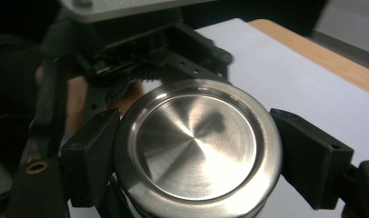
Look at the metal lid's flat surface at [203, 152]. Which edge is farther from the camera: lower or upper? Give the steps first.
Normal (right, down, forward): [0.01, -0.50, -0.87]
Result: the upper edge

